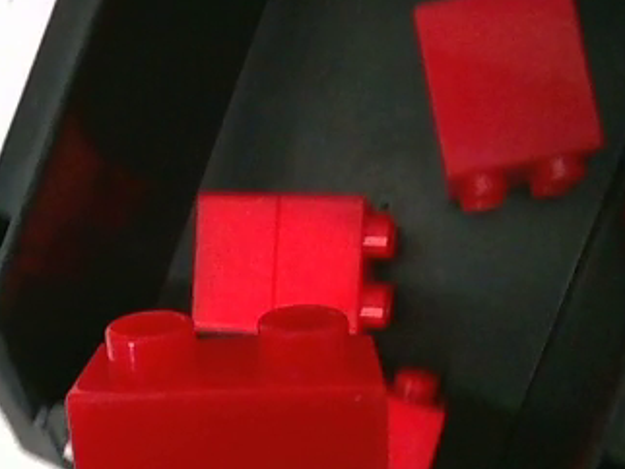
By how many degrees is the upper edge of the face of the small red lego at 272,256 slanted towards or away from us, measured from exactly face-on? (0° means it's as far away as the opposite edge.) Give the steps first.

Normal (right, down, forward): [-0.17, -0.09, -0.98]
Result: 3 degrees away

